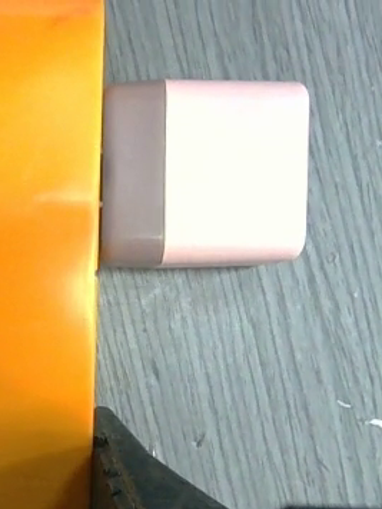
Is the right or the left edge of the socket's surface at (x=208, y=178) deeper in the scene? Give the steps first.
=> Normal (right, down, forward): (0.32, -0.06, -0.95)
Result: the right edge
